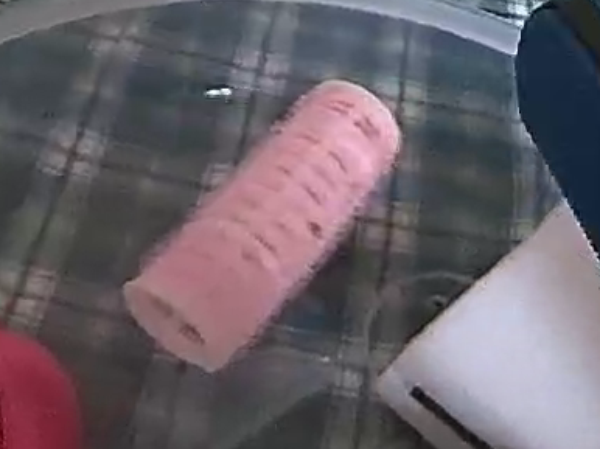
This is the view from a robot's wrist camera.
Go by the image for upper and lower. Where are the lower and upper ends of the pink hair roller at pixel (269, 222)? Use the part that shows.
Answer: (160, 347) and (371, 91)
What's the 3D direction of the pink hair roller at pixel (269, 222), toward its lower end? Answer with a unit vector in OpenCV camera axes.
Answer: [-0.53, 0.71, -0.47]
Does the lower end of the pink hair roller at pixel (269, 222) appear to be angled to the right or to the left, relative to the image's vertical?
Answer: to the left
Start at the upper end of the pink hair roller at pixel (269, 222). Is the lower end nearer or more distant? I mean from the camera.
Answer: nearer
